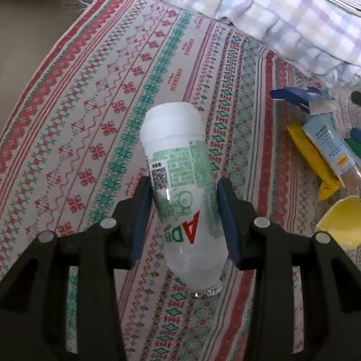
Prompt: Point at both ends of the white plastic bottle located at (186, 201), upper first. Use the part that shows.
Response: (168, 102) and (206, 298)

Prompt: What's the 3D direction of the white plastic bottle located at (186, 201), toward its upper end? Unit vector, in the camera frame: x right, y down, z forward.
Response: x=-0.18, y=-0.98, z=-0.09

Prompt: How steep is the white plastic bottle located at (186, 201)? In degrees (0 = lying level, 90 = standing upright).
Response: 15 degrees

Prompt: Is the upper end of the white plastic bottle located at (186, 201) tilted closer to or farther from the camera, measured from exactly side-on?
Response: closer

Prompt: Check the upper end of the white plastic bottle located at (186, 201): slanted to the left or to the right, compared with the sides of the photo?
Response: left

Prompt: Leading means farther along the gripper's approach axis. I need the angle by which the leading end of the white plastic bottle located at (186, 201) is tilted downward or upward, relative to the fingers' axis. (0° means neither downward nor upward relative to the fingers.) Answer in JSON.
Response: {"direction": "up", "degrees": 67}

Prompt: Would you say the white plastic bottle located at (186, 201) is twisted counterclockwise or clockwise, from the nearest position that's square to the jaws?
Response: CCW

